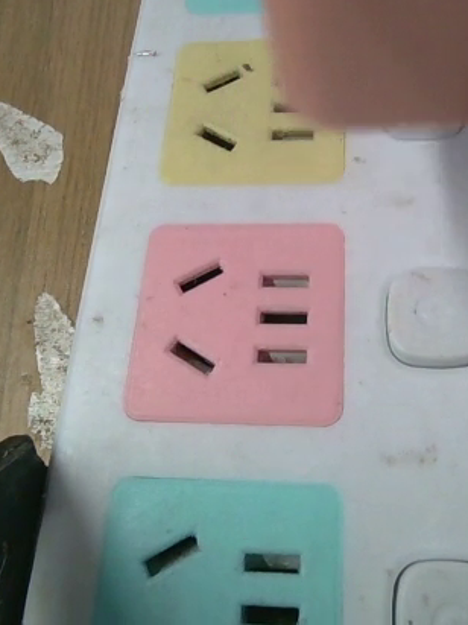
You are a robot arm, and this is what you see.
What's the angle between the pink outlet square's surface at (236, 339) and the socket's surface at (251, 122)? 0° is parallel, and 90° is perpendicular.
0 degrees
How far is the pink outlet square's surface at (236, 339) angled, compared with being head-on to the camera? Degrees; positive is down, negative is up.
-18
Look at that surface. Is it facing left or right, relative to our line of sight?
Left
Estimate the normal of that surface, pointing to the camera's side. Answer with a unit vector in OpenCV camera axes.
(-0.18, -0.34, -0.92)
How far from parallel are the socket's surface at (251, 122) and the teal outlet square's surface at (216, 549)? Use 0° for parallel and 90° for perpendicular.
0 degrees
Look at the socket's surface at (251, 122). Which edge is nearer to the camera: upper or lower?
The lower edge
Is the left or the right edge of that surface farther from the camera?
The left edge
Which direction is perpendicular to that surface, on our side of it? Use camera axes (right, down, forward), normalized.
(-0.18, -0.34, -0.92)
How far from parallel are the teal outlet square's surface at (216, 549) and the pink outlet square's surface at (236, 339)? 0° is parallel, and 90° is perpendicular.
0 degrees
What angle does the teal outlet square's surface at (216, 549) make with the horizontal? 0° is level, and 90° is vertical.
0 degrees
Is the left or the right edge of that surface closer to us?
The right edge
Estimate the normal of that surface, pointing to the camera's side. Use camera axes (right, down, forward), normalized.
(-0.18, -0.34, -0.92)
